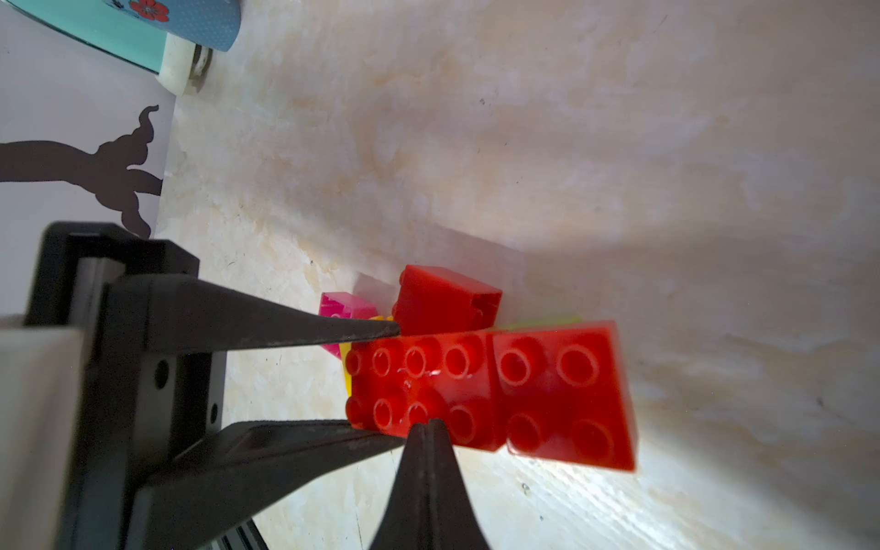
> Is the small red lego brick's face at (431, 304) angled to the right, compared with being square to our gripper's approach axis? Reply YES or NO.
NO
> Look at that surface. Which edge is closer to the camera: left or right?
Right.
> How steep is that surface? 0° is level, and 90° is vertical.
1 deg.
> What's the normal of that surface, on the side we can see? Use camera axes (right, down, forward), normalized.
x=-0.54, y=-0.03, z=-0.84
